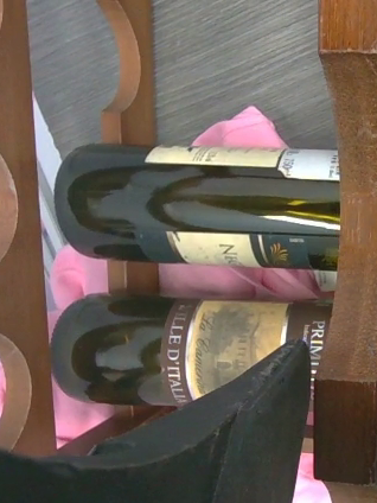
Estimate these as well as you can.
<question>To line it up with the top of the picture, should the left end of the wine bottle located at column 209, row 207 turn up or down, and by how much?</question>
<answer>turn it down by 2°</answer>
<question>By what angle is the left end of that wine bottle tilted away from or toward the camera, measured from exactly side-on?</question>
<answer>away by 28°</answer>
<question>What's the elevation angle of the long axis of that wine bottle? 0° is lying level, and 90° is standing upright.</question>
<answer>1°</answer>
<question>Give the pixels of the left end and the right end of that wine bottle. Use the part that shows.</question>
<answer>column 55, row 201 and column 340, row 213</answer>
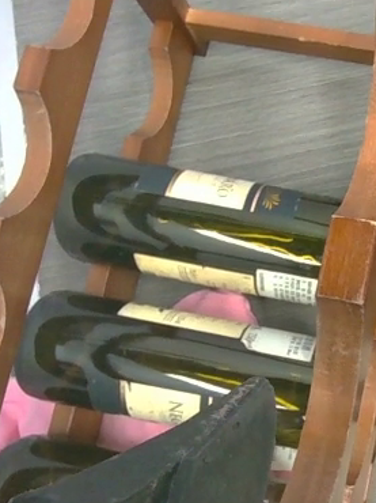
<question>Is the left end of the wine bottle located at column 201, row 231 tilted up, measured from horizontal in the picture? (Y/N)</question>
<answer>Y</answer>
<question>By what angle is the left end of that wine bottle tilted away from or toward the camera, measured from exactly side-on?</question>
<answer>away by 22°</answer>
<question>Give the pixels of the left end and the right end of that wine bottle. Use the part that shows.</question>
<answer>column 59, row 194 and column 325, row 263</answer>
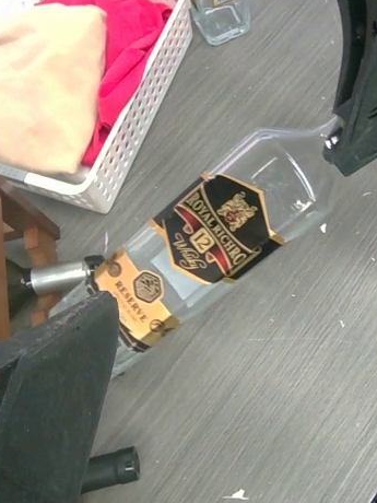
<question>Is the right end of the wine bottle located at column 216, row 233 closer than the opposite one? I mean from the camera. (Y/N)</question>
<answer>Y</answer>
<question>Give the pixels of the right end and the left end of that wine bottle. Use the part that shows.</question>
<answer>column 343, row 127 and column 86, row 344</answer>
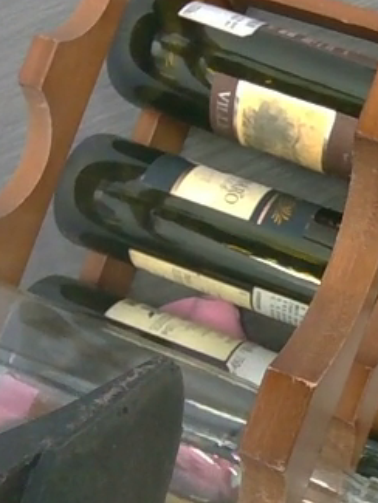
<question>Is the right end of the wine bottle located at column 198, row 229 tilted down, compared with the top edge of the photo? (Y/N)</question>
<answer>Y</answer>
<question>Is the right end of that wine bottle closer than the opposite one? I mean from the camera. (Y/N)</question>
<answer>Y</answer>
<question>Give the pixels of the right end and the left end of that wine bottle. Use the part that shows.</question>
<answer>column 321, row 279 and column 62, row 175</answer>
